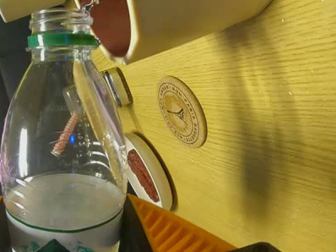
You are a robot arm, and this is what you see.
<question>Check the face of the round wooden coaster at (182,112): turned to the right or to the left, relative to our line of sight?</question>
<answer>left</answer>
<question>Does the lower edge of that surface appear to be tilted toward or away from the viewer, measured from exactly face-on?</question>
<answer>away</answer>
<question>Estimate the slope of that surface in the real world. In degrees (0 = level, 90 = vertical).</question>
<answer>3 deg</answer>
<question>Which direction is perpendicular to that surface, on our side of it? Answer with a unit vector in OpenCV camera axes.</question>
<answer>(-0.83, 0.42, -0.35)</answer>
